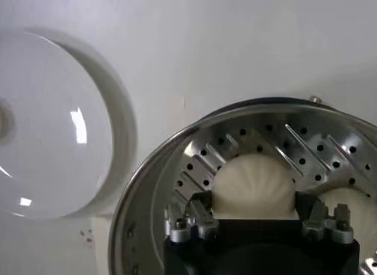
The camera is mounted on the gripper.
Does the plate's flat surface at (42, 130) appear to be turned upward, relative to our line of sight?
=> Nope
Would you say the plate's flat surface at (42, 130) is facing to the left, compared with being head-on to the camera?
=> Yep
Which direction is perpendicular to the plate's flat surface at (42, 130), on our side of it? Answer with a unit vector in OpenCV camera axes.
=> (-0.31, 0.20, -0.93)
